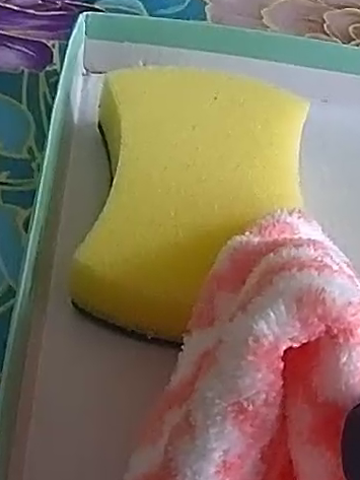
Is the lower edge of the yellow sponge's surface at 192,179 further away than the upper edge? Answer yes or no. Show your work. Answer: Normal (right, down, forward): (0.15, -0.56, -0.81)
Result: no
